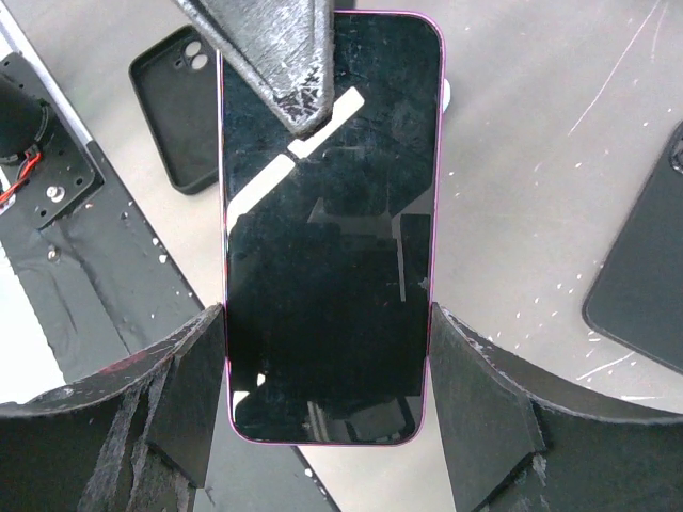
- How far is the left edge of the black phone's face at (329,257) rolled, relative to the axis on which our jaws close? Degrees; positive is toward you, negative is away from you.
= 0
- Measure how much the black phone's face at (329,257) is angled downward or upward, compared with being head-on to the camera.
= Downward by 9 deg
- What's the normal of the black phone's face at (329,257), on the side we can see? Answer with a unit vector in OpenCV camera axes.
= (0.01, 0.16, -0.99)
